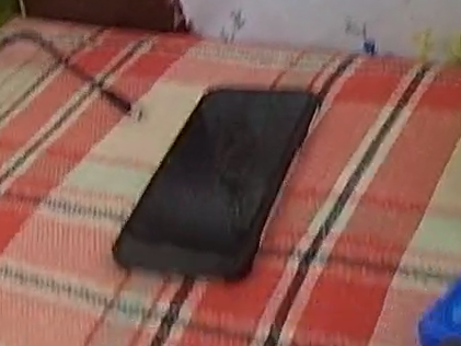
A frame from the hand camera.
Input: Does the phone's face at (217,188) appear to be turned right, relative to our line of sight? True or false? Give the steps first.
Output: Normal (right, down, forward): [-0.21, -0.78, -0.60]
Result: False
